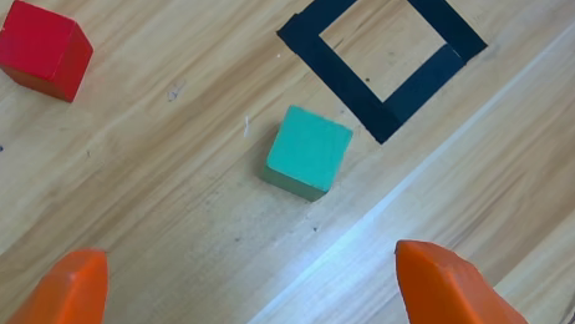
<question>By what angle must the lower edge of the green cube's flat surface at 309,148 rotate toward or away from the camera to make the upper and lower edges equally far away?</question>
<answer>turn it 14 degrees away from the camera</answer>
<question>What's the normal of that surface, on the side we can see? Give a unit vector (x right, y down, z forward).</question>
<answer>[0.13, -0.22, -0.97]</answer>
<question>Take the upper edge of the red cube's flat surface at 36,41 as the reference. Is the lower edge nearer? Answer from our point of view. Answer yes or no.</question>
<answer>yes</answer>
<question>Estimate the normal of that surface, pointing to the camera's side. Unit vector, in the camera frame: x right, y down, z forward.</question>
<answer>[0.15, -0.22, -0.96]</answer>
